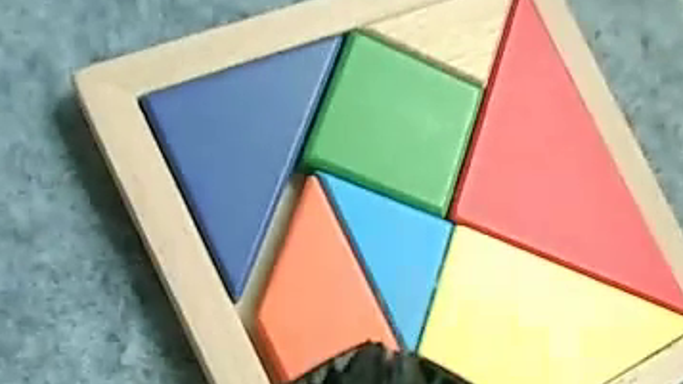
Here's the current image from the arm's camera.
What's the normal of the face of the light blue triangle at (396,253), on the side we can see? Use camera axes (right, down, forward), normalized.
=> x=0.26, y=-0.28, z=-0.93
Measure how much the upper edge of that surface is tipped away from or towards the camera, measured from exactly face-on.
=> 13 degrees away
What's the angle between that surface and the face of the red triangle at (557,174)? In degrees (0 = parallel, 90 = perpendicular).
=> 1 degree
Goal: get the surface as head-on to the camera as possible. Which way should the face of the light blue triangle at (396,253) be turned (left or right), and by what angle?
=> turn it 19 degrees left
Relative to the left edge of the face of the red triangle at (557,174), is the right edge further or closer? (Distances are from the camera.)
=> further
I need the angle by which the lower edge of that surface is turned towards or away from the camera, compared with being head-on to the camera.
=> 20 degrees towards
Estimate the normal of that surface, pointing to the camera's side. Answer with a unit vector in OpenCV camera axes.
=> x=0.26, y=-0.28, z=-0.92
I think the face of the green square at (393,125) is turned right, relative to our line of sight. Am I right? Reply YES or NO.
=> YES
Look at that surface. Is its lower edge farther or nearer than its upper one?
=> nearer
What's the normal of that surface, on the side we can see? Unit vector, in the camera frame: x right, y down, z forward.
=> x=0.26, y=-0.28, z=-0.92
